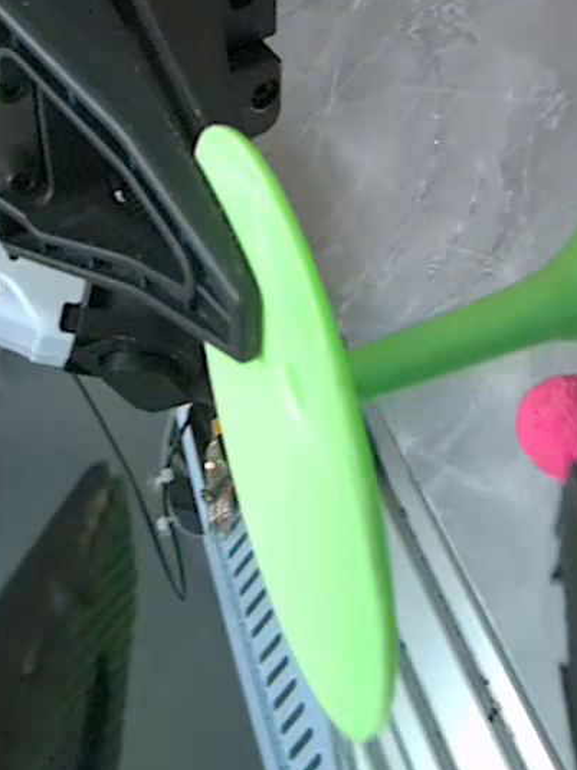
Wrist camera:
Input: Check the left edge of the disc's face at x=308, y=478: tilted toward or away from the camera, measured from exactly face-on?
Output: away
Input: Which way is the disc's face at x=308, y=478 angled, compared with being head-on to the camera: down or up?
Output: down
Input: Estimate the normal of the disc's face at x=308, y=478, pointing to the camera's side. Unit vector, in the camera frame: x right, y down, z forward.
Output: [-0.93, 0.22, -0.30]
